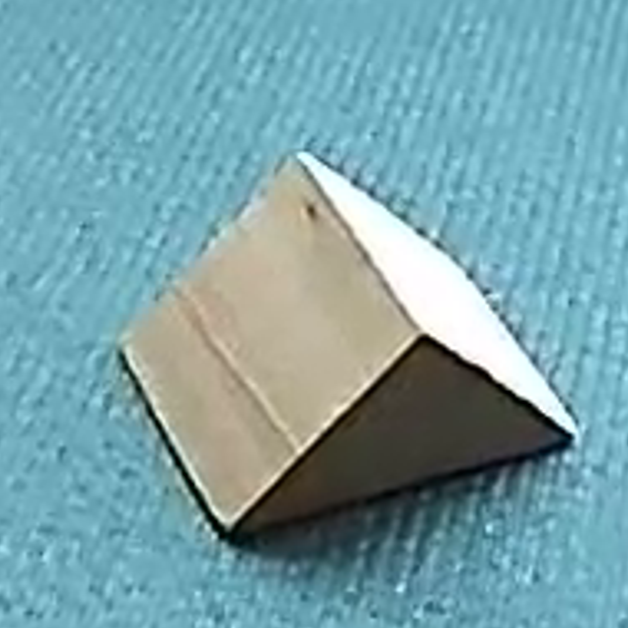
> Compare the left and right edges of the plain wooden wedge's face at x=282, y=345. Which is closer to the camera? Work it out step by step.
Normal (right, down, forward): (-0.61, -0.40, -0.69)
Result: Right
